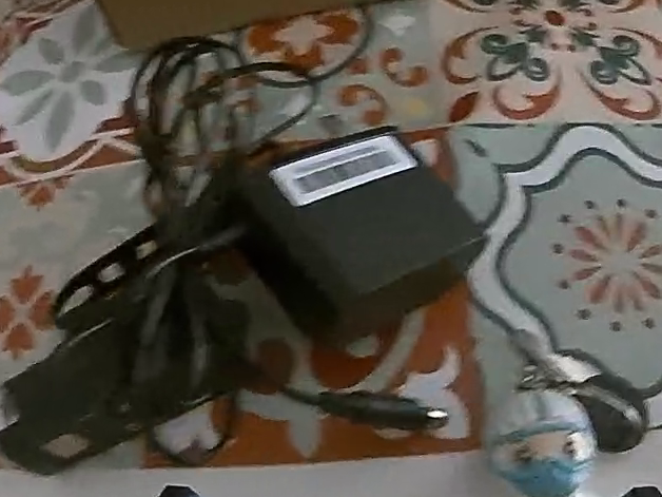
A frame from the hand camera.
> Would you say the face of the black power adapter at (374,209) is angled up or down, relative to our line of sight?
up
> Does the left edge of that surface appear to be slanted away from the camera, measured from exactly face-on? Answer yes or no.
no
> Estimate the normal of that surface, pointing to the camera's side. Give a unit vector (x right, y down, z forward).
(0.30, -0.56, -0.77)
